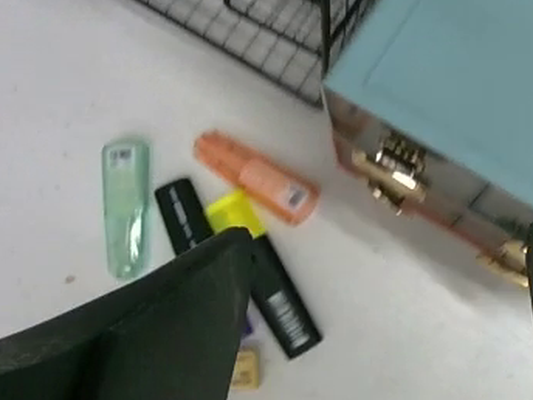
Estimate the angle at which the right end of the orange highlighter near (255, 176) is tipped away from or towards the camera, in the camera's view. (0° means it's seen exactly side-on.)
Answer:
20 degrees towards the camera.
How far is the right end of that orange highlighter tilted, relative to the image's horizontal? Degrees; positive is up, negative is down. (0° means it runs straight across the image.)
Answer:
-33
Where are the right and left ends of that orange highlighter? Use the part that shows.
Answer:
(311, 212) and (197, 138)
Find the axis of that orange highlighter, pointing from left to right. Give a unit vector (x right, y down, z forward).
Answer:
(0.79, 0.53, -0.31)
